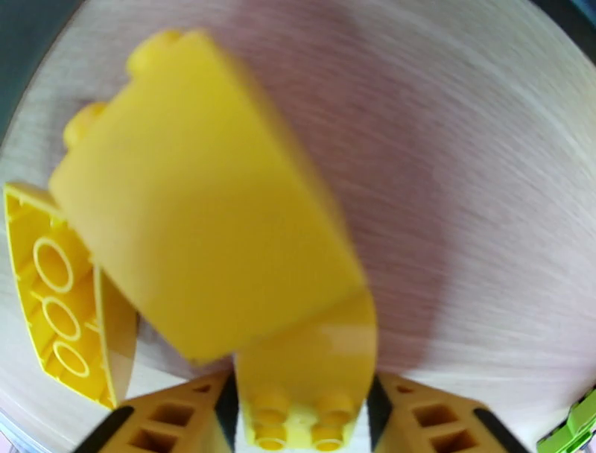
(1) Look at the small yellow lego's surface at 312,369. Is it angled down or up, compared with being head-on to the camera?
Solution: Down
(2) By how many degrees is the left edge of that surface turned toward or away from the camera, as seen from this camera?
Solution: 4 degrees toward
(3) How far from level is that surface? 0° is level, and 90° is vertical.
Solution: 7 degrees
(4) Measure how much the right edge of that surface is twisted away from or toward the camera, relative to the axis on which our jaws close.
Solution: 1 degree away
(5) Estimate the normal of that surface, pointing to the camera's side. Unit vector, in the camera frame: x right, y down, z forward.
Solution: [0.02, 0.25, -0.97]
